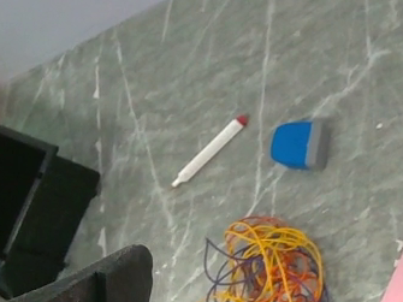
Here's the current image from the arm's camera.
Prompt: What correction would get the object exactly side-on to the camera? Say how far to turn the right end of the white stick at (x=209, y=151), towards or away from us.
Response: turn it away from us by 12 deg

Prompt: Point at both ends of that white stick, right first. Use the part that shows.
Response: (x=246, y=116) and (x=172, y=187)

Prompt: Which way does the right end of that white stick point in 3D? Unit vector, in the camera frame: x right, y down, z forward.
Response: [0.69, -0.68, -0.22]

